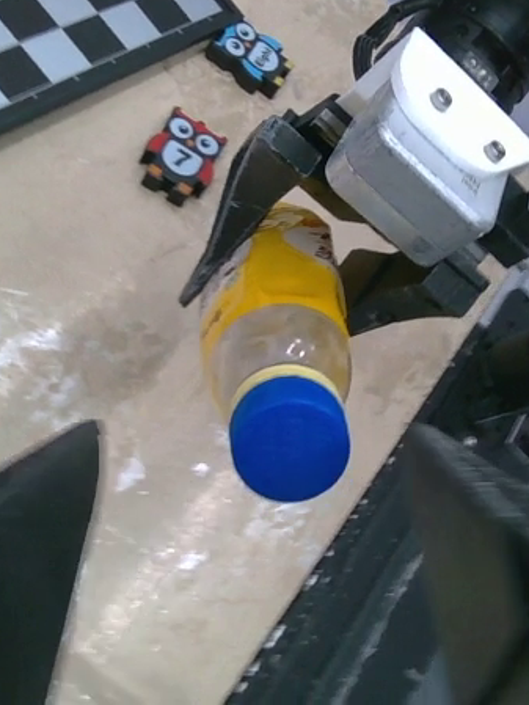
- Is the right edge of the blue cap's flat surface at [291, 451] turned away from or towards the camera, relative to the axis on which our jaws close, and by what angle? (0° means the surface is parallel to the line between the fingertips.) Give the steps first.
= Normal (right, down, forward): (0.00, 0.32, -0.95)
Line between the fingertips: (1.00, 0.00, -0.02)
Result: 1 degree away
